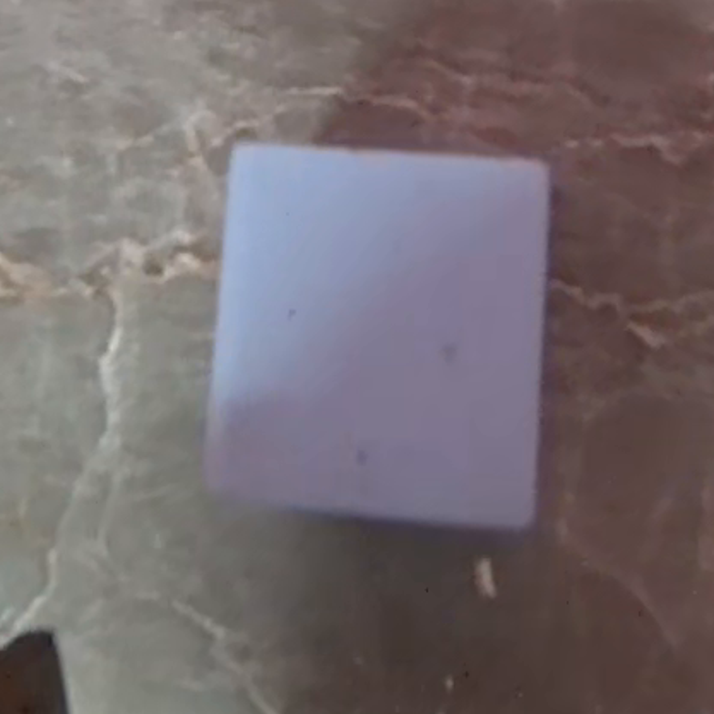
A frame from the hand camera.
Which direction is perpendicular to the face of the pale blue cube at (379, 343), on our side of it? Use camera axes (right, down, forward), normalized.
(-0.15, 0.07, -0.99)
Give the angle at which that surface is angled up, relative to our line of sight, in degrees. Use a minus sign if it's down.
-4
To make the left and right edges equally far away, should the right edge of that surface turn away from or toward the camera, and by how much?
turn it 8° away from the camera
